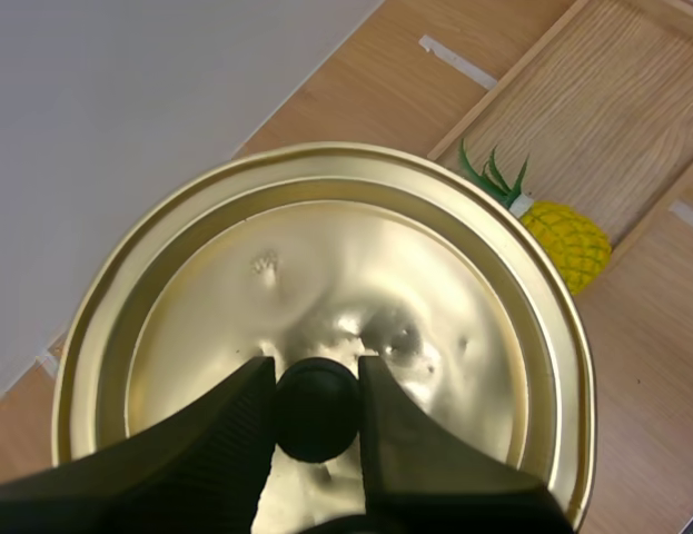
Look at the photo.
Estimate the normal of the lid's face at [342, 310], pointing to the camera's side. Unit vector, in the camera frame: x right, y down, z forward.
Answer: [-0.08, -0.10, -0.99]
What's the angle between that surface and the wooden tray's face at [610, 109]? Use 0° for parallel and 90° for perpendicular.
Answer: 10°.
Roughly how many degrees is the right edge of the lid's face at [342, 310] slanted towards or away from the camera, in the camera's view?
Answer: Towards the camera by 5°.
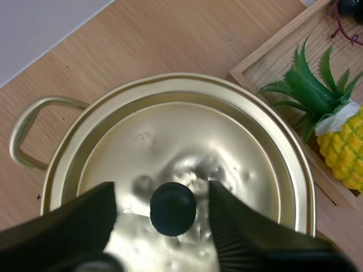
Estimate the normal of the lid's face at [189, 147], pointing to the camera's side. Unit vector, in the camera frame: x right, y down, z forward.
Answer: [-0.02, -0.20, -0.98]
